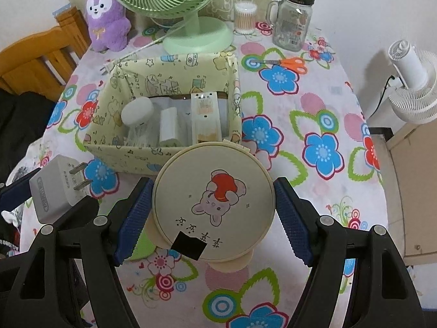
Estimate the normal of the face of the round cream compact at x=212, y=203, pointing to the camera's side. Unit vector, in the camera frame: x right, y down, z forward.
x=0.01, y=-0.12, z=-0.99
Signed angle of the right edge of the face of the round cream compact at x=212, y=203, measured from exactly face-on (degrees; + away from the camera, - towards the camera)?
-1
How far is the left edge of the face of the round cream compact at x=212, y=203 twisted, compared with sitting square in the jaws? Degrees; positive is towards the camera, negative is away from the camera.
-1
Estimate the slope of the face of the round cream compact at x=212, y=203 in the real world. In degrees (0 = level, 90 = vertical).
14°
